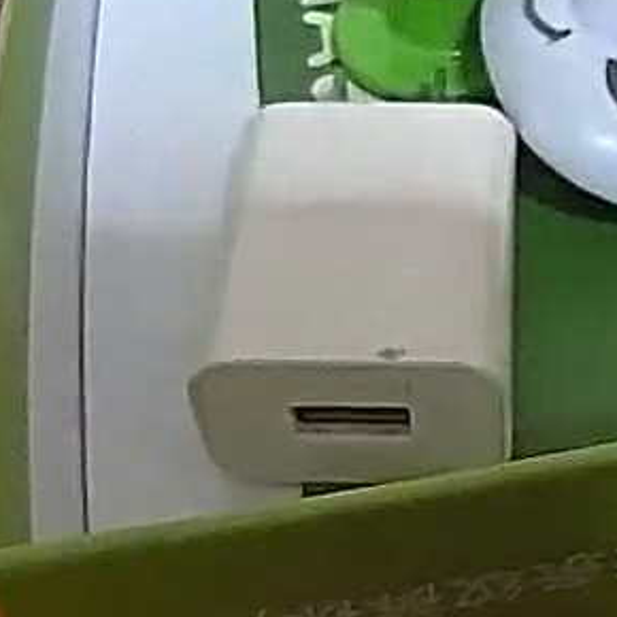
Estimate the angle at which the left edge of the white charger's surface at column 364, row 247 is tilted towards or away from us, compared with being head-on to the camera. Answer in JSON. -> {"direction": "away", "degrees": 5}
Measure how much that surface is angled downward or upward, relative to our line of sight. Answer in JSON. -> {"direction": "up", "degrees": 43}
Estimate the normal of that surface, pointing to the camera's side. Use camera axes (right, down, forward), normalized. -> (-0.10, -0.64, -0.76)
